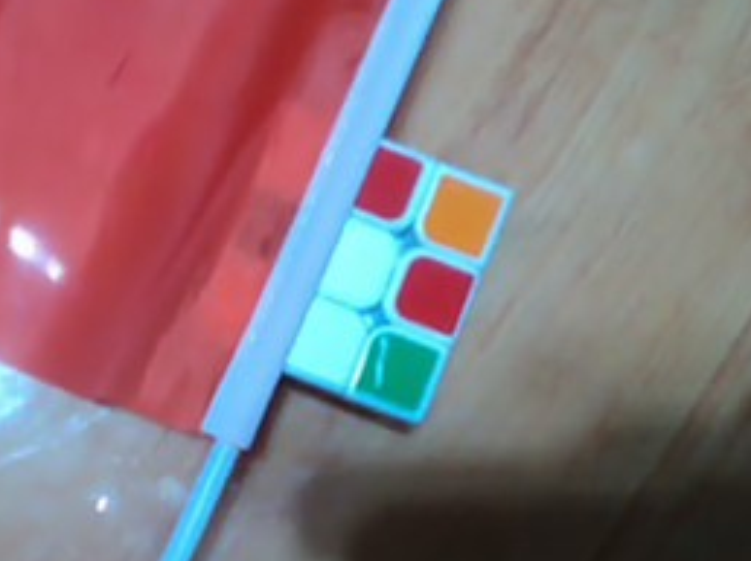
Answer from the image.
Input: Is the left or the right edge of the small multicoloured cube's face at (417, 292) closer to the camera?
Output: the left edge
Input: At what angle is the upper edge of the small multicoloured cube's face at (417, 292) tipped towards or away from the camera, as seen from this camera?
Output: 2 degrees away from the camera
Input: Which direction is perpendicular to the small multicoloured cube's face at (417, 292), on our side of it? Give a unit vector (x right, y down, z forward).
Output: (0.15, -0.04, -0.99)
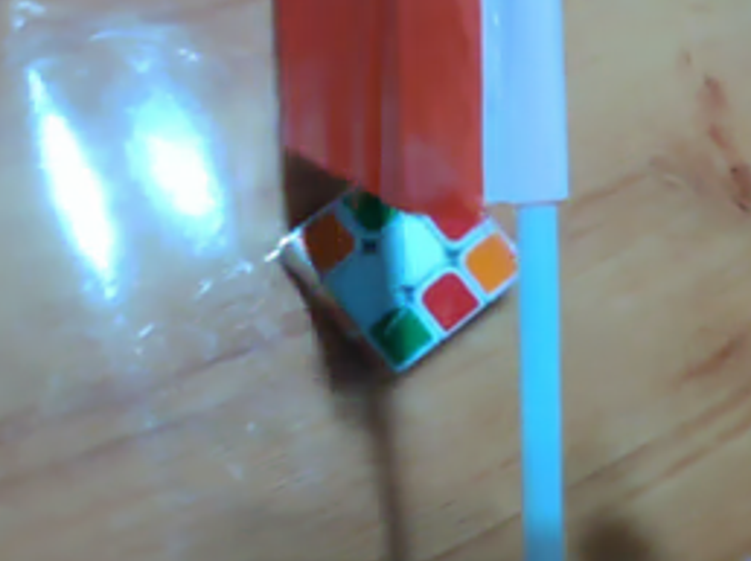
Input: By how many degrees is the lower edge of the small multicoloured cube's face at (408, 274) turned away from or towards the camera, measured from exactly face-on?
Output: 3 degrees towards the camera
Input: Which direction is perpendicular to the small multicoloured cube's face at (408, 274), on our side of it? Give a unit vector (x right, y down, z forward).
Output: (0.15, -0.05, -0.99)
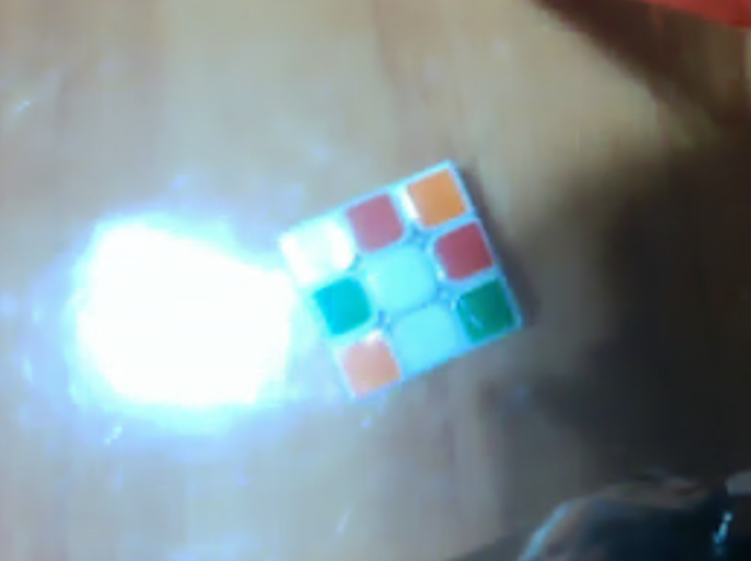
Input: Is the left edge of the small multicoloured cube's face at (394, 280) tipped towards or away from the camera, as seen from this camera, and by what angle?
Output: 1 degree towards the camera
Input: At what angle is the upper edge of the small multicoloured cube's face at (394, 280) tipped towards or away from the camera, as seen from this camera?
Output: 0 degrees
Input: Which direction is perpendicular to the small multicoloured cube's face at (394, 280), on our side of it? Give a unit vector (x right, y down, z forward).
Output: (0.01, -0.01, -1.00)
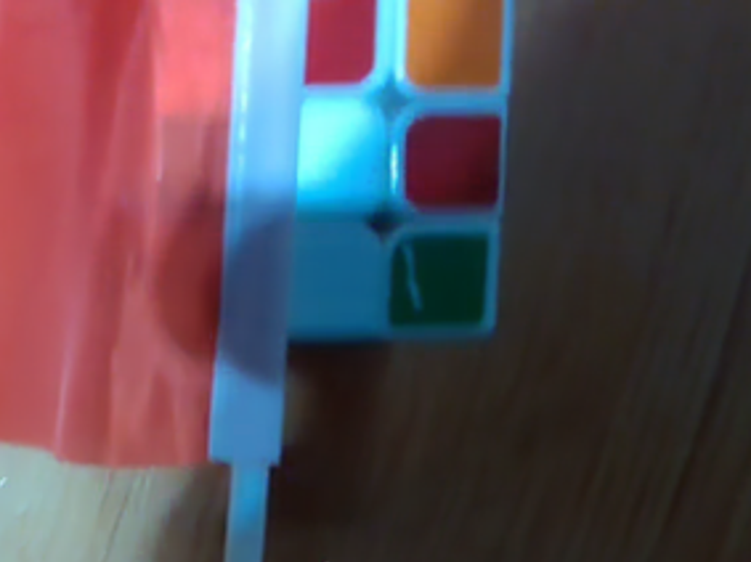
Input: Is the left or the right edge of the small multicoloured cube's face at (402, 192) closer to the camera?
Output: the left edge
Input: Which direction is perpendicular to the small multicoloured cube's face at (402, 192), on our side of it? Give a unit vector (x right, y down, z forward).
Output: (0.27, 0.02, -0.96)
